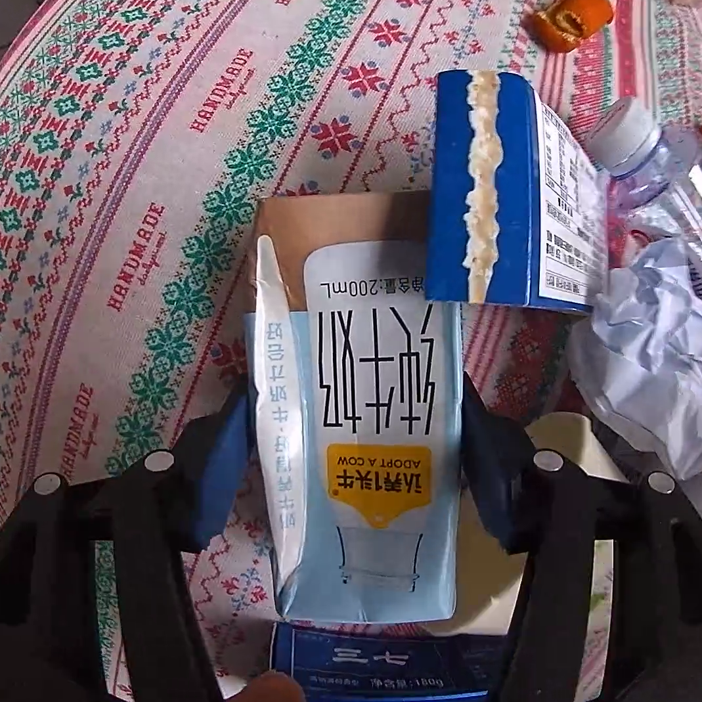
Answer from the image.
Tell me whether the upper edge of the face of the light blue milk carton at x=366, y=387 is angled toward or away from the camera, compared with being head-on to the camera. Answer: Toward the camera.
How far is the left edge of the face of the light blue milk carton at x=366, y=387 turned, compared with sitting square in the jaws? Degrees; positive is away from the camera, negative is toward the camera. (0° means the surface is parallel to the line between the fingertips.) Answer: 9
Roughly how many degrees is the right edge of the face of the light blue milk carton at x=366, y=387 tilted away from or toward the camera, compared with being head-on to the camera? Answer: 7 degrees toward the camera.
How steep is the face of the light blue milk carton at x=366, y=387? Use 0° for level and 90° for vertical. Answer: 15 degrees.
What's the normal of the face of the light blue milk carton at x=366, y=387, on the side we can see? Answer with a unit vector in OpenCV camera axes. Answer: (-0.16, 0.07, -0.99)
